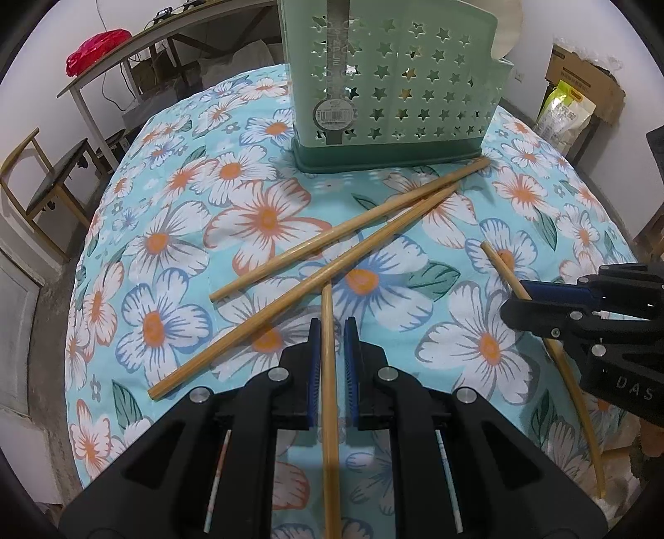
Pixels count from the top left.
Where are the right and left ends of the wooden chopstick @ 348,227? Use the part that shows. 489,161 and 210,300
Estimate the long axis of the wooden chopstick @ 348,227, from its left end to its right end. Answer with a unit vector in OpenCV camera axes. (0.85, -0.47, 0.24)
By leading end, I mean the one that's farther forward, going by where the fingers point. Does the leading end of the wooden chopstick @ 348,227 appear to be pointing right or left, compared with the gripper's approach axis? Right
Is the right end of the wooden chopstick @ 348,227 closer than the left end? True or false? False
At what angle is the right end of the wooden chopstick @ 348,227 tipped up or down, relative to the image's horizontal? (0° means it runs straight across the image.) 26° up
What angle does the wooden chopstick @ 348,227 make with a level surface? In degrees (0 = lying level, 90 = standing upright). 0°
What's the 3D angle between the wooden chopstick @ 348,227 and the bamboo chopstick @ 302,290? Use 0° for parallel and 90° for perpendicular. 6°
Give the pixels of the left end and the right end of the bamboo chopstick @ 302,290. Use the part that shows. 149,395 and 456,183
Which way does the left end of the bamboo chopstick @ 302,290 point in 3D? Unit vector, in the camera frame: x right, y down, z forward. (-0.79, 0.54, -0.29)
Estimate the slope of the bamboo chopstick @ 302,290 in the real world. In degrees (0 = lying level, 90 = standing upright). 0°
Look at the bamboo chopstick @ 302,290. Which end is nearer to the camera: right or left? Left
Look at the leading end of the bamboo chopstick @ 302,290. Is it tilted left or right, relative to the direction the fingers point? Right
